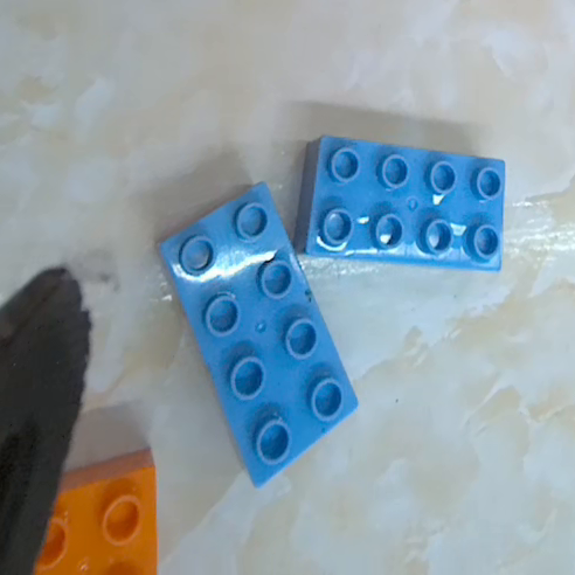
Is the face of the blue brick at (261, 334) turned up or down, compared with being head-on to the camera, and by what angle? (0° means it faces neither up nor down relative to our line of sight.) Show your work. Normal (right, down, forward): x=0.15, y=0.07, z=-0.99
Result: Down by 6°.
